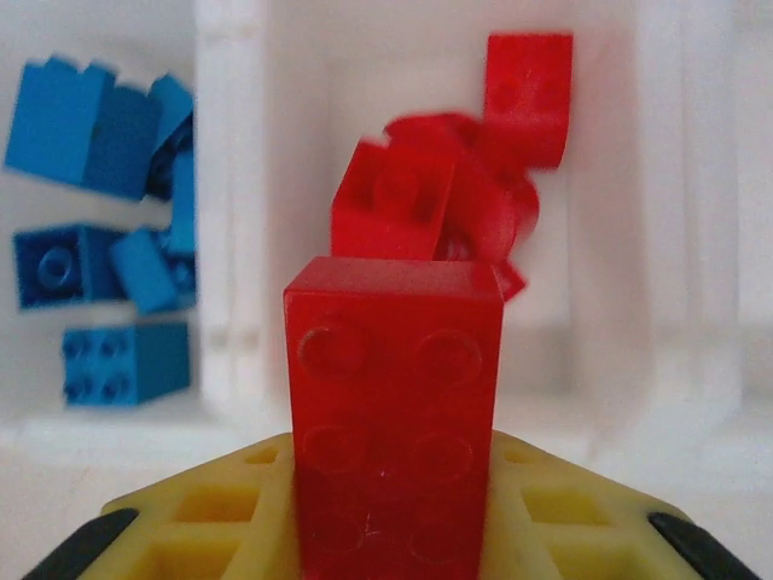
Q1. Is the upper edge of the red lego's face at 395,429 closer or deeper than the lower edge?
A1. Closer.

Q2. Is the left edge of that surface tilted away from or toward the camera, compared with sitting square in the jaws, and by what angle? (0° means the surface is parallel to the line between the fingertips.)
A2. Away from the camera by 3°.

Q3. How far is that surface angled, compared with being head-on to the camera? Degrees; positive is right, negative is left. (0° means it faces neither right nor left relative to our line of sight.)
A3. -3

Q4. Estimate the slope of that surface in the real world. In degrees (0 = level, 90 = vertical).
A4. 18°.

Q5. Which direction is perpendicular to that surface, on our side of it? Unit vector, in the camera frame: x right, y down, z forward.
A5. x=-0.07, y=0.29, z=-0.95

